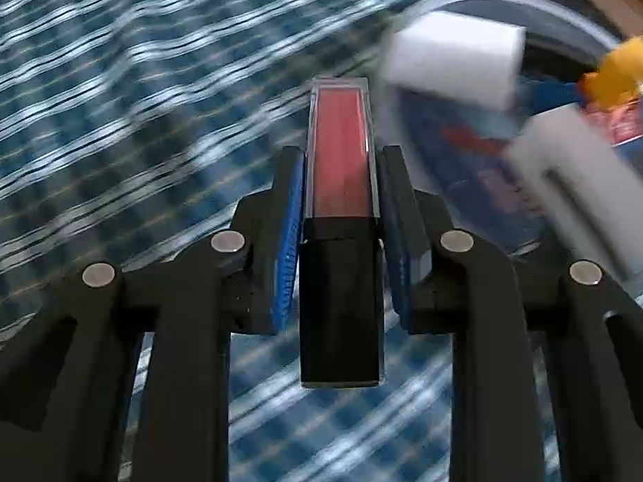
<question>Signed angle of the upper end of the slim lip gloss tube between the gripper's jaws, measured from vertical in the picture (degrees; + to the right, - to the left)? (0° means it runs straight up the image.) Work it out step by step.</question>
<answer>Ends: upper (342, 79); lower (340, 387)
Result: 0</answer>
